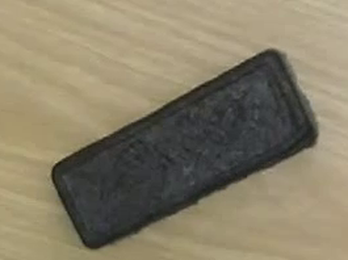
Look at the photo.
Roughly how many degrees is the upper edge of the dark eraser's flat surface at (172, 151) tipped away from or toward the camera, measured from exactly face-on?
Away by 2 degrees
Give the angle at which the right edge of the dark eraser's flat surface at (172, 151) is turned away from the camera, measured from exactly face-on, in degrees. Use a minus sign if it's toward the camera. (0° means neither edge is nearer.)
-8
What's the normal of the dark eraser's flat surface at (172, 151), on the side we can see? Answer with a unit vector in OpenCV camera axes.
x=-0.14, y=-0.06, z=-0.99
